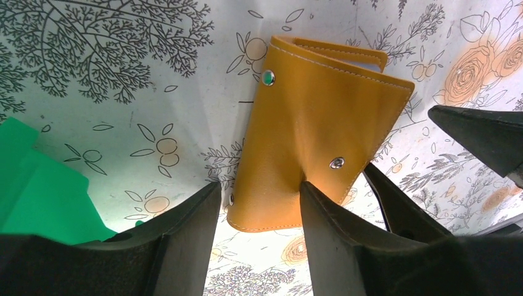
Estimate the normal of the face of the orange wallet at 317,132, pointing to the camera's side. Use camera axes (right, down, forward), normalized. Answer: (0.26, 0.55, -0.80)
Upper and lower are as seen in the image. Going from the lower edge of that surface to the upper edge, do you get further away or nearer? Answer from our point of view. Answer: nearer
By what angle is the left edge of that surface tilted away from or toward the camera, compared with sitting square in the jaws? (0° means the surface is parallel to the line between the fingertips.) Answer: 15° toward
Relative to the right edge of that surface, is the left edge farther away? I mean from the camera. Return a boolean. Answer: false
